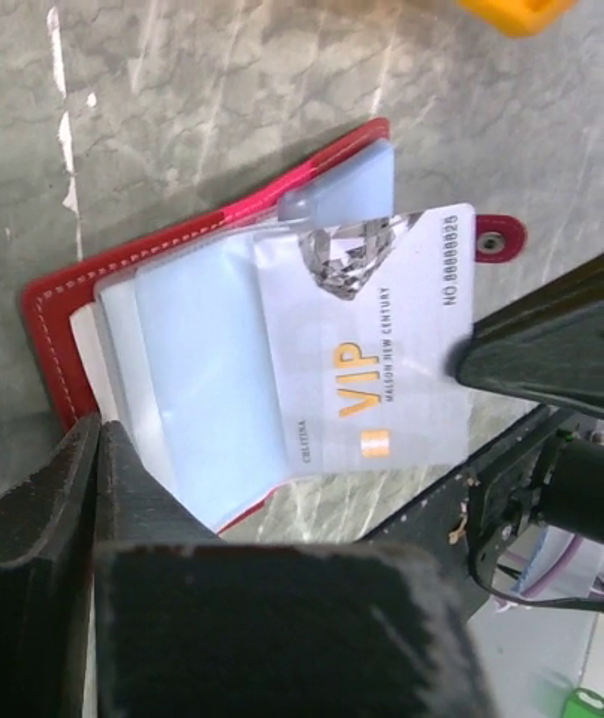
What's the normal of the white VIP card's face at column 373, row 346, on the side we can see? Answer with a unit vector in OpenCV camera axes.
(0.12, 0.47, -0.87)
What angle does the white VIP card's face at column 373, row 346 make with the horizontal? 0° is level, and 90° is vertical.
47°.
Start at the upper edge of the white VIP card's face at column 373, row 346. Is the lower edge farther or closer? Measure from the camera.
Farther.
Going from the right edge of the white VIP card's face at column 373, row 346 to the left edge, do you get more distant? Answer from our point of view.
No.
